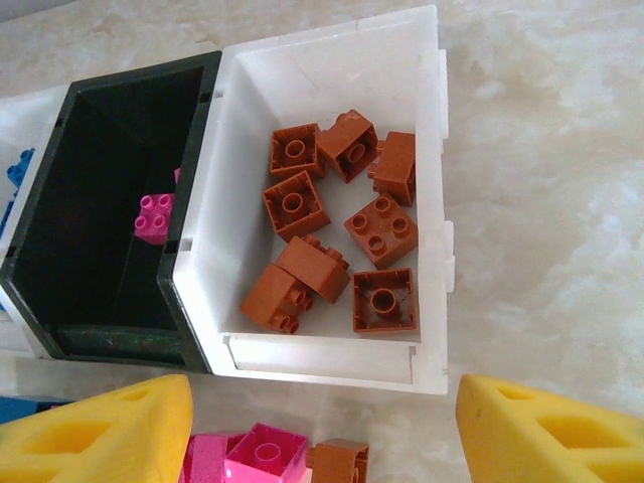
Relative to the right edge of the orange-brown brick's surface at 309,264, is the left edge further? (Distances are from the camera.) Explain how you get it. Normal (right, down, forward): x=-0.30, y=-0.34, z=-0.89
Result: Yes
